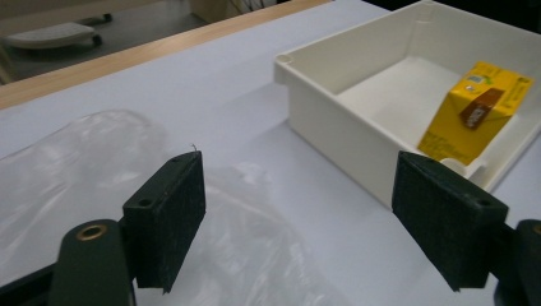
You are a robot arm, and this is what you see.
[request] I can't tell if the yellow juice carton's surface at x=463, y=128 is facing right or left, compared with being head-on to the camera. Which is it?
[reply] Left
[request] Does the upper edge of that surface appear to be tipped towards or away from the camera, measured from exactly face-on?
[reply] Towards
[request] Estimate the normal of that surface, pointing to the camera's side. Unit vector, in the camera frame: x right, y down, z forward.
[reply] (-0.72, 0.52, -0.46)
